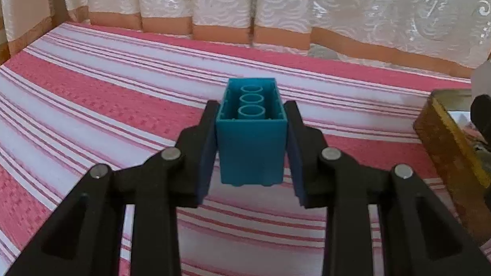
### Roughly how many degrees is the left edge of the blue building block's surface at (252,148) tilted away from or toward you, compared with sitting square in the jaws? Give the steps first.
Normal (right, down, forward): [-0.03, 0.58, -0.81]
Line between the fingertips: [1.00, 0.01, -0.01]
Result: 1° away.

